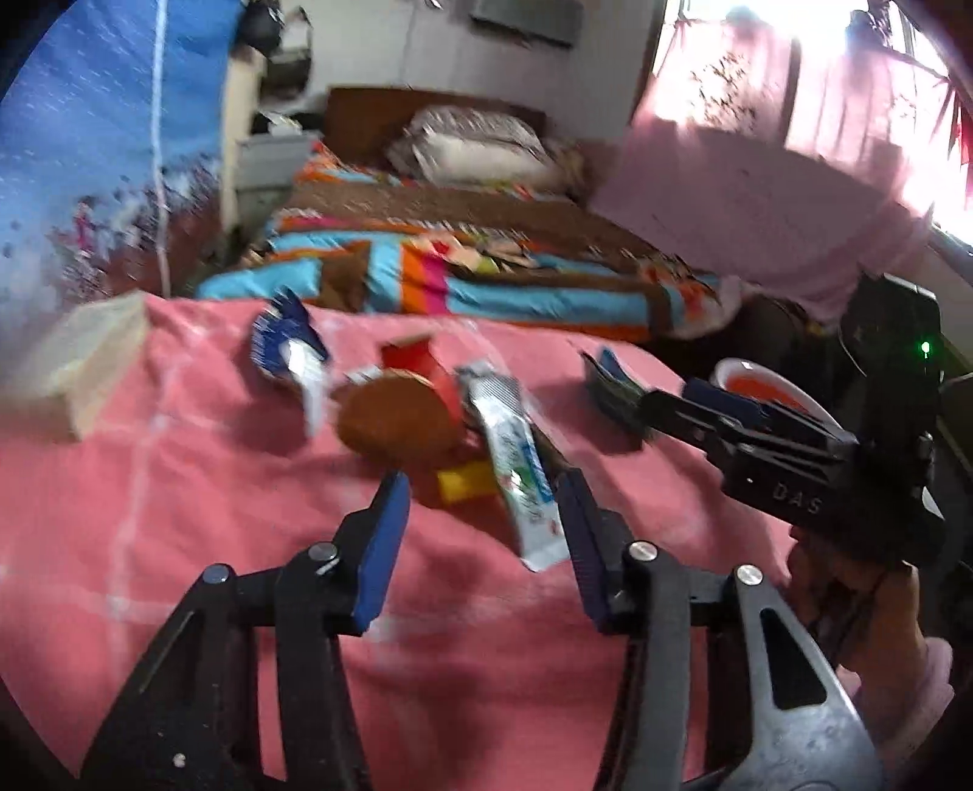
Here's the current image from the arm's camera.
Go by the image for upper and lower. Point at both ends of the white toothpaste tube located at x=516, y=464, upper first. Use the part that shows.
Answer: x=479, y=360 and x=551, y=567
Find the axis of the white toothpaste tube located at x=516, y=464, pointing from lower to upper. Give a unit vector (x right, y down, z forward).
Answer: [-0.31, -0.90, 0.30]
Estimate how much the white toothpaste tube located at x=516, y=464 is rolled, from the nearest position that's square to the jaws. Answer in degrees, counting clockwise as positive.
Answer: -22
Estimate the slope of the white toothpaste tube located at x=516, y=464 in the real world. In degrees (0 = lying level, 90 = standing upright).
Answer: 27°
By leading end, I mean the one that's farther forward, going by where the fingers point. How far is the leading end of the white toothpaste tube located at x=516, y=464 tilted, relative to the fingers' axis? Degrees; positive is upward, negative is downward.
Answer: 55
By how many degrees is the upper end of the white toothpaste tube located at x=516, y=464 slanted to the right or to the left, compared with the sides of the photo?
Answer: 19° left
